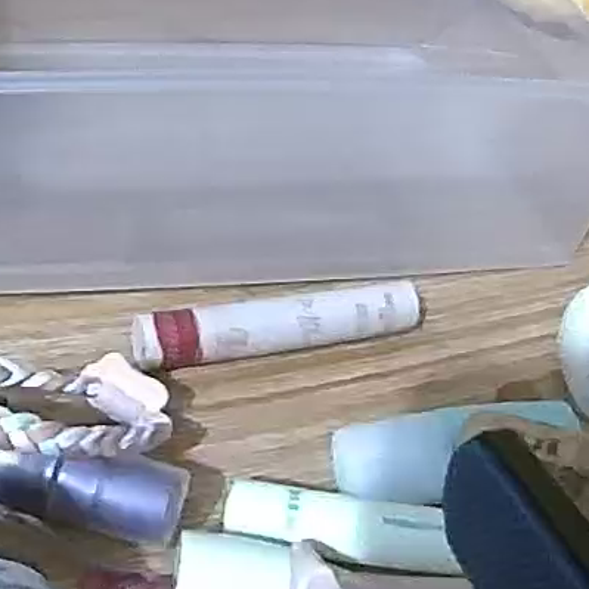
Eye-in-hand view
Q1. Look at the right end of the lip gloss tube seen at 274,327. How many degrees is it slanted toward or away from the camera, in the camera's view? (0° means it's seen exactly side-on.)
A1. 23 degrees away

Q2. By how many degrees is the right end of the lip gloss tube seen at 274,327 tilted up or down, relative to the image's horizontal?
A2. 9 degrees up

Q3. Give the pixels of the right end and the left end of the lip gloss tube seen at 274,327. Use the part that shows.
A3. 421,304 and 125,348

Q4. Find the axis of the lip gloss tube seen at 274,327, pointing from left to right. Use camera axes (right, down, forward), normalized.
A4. [0.90, -0.12, 0.41]

